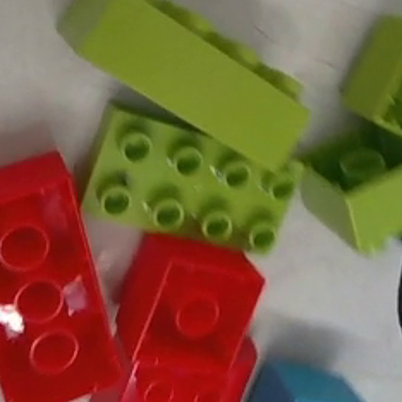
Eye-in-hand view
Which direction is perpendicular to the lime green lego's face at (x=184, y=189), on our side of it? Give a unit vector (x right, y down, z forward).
[0.33, 0.39, -0.86]
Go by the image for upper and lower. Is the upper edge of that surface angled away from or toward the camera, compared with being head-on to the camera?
Toward the camera.
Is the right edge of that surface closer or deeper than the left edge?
Deeper.
